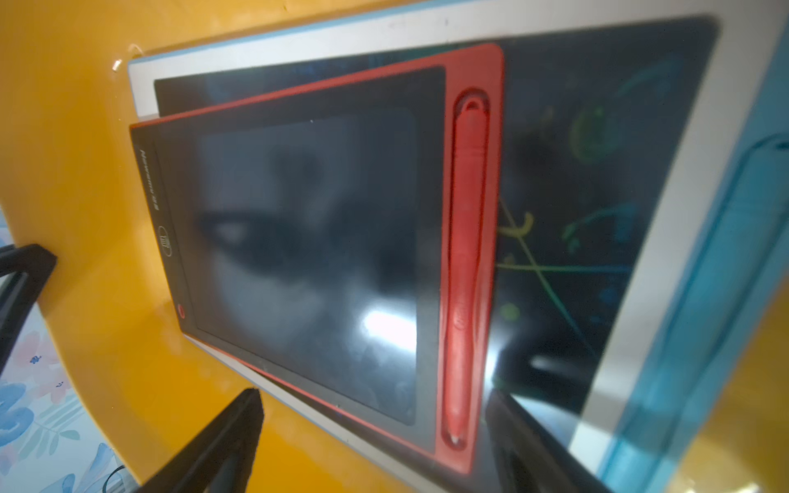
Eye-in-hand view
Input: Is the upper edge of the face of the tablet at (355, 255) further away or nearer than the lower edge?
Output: Nearer
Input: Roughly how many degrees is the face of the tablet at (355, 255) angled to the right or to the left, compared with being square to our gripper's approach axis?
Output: Left by 28°
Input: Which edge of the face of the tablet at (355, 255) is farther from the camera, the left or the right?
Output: Left
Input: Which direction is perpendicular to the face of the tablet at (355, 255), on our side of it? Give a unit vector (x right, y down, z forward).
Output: (-0.42, 0.26, -0.87)
